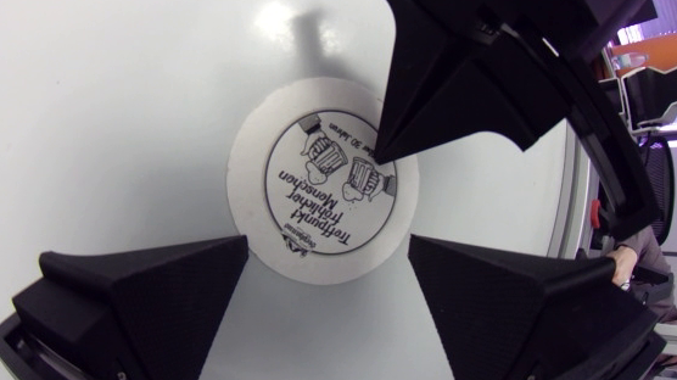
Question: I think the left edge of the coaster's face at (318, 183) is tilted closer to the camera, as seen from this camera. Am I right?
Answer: yes

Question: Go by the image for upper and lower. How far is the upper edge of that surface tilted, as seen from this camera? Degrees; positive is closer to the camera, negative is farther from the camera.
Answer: 1

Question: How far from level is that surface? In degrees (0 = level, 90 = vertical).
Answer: 0 degrees

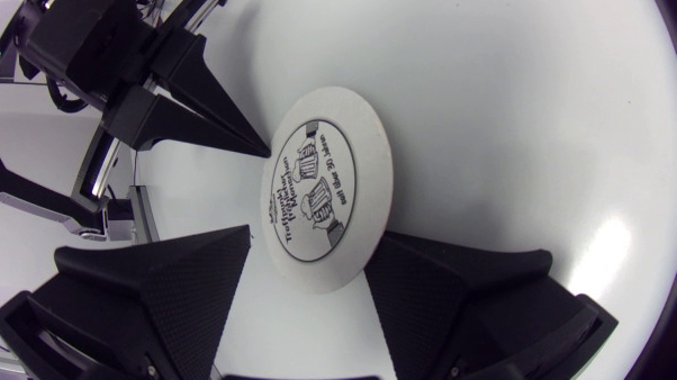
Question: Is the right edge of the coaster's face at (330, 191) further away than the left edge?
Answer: no

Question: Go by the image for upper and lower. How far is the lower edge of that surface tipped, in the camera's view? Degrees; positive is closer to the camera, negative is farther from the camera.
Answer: 6

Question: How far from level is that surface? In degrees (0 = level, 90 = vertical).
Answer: 10 degrees

